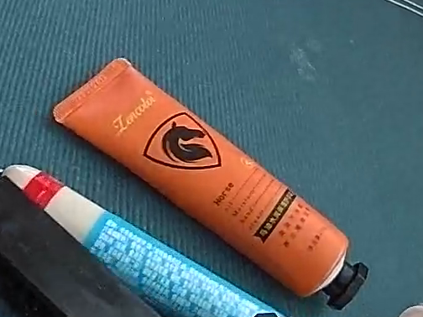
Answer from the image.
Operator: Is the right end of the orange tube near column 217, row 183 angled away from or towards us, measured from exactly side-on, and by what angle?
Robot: 7 degrees towards us
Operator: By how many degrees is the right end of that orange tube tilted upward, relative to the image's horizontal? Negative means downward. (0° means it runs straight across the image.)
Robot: -37
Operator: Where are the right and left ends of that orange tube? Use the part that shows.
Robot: column 356, row 292 and column 74, row 79
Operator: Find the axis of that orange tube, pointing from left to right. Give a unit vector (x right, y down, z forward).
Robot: (0.80, 0.59, -0.14)
